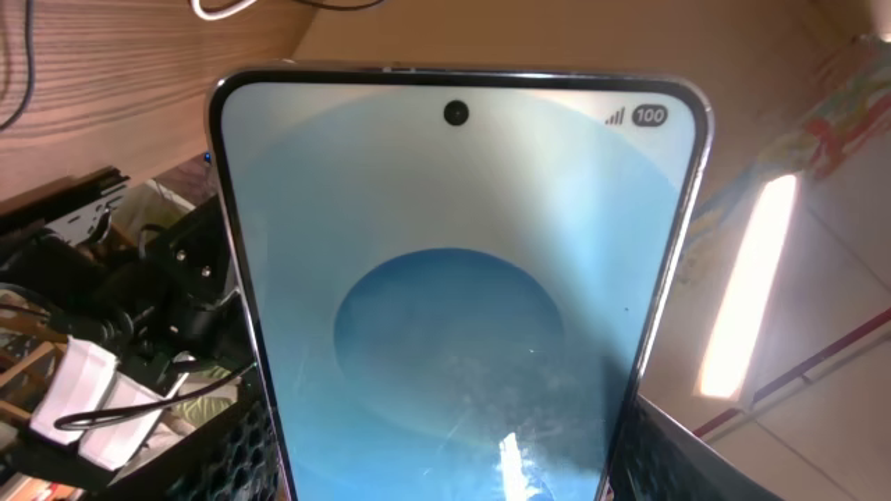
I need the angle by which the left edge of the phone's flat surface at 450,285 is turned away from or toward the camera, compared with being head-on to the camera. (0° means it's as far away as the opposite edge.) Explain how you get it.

Normal (right, down, forward): [-0.04, 0.42, -0.91]
Result: Away by 2 degrees.

